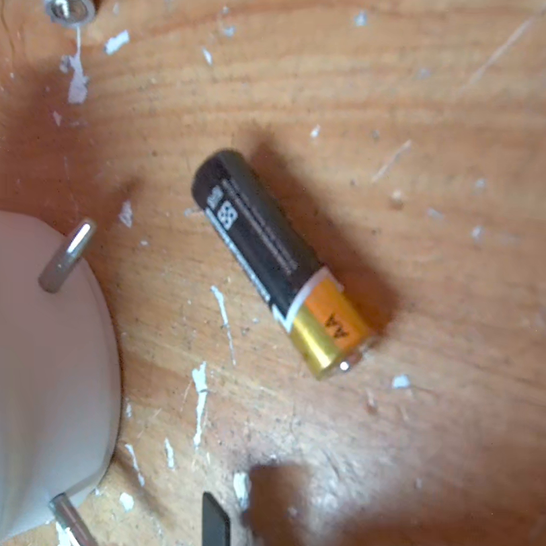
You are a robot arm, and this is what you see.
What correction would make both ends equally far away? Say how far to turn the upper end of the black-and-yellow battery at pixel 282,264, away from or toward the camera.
Turn it toward the camera by 25 degrees.
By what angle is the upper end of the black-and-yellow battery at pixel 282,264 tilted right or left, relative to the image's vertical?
Left by 35 degrees.
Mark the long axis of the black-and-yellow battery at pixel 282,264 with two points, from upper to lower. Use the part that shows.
208,158 and 352,365
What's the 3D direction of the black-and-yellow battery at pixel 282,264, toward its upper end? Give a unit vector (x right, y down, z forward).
x=-0.55, y=-0.73, z=0.39
